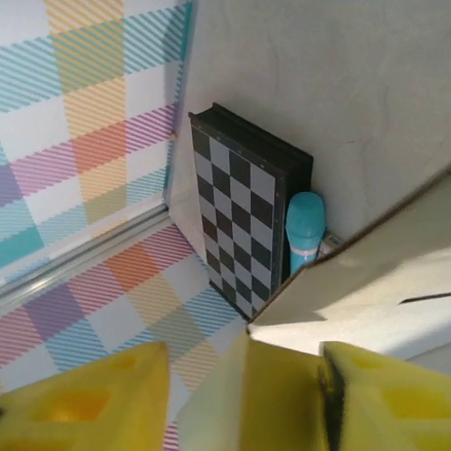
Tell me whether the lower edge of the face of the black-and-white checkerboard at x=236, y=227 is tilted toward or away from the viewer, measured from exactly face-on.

Away.

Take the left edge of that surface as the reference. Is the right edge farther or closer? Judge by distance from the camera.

Closer.

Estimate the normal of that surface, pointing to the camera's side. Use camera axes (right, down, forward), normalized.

(-0.78, 0.46, -0.43)

